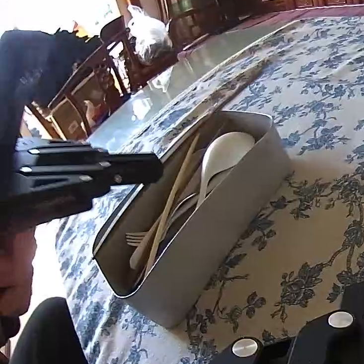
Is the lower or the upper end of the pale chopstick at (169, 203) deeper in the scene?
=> the upper end
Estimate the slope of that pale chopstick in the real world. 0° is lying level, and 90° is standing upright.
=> 9°
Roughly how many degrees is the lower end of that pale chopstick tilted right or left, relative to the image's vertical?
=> 20° left
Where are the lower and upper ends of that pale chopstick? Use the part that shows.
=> (146, 276) and (200, 132)
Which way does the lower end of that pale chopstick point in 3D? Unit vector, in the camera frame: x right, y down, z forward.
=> [-0.37, 0.82, -0.44]
